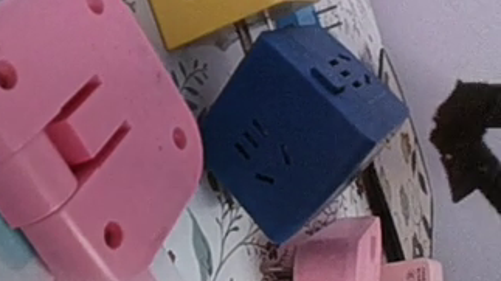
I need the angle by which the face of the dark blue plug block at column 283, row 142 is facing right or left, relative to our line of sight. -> 22 degrees left
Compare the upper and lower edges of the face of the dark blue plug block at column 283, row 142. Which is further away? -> The lower edge
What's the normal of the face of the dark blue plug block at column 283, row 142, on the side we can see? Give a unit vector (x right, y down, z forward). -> x=-0.42, y=0.24, z=-0.88
